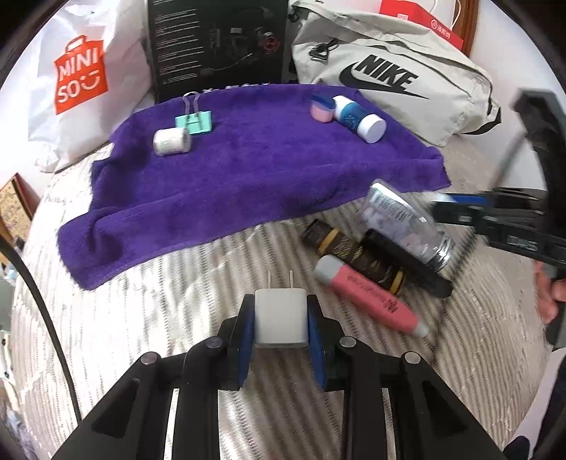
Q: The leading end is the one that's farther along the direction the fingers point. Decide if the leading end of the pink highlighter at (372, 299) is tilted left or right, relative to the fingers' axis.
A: Left.
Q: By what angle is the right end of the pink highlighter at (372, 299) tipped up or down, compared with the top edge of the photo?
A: Down by 33°.
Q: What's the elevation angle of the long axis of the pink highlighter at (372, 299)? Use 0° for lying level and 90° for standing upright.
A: 1°.
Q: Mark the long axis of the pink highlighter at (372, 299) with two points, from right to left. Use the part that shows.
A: (427, 334) and (317, 263)
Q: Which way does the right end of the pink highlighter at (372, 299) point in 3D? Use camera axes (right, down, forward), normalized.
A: x=0.81, y=0.50, z=-0.31
